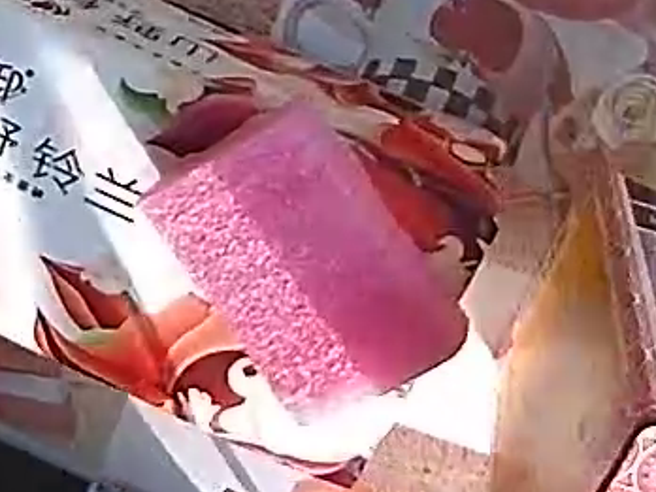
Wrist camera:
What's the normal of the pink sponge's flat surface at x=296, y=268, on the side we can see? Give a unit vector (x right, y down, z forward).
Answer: (-0.14, 0.37, -0.92)
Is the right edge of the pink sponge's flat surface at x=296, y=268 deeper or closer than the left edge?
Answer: Closer
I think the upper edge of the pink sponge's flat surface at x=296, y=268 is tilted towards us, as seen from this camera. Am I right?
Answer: Yep
